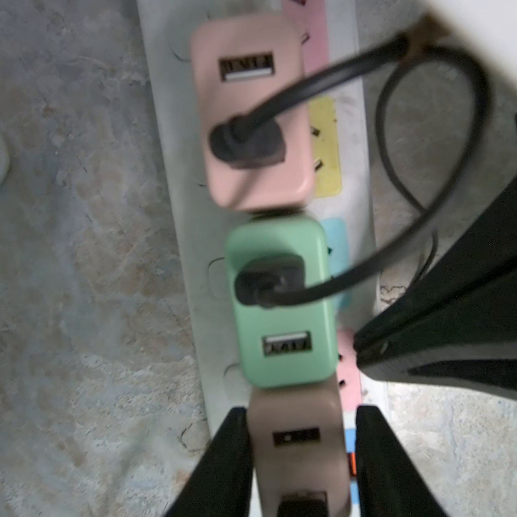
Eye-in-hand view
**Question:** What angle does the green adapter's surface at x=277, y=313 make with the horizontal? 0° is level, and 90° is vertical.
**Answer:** 4°

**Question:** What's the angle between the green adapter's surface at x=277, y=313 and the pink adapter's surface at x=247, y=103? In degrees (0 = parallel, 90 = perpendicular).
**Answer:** 2°

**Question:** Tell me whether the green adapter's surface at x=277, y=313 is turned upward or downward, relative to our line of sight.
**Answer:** downward

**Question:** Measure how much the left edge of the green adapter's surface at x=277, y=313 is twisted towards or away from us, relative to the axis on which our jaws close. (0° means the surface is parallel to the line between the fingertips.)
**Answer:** 0°

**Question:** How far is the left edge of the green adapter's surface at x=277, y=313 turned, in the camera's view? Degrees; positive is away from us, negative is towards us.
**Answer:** 6

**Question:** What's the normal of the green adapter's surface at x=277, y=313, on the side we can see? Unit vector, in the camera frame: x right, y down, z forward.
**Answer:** [-0.16, 0.12, -0.98]

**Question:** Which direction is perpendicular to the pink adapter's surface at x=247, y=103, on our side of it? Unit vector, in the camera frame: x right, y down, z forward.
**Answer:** [-0.14, 0.09, -0.99]

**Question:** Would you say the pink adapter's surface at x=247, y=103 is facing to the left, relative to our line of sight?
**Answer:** yes

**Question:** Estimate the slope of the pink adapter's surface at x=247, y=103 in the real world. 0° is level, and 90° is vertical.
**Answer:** 6°

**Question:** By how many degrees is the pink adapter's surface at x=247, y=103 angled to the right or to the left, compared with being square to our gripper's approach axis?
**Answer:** to the right by 1°

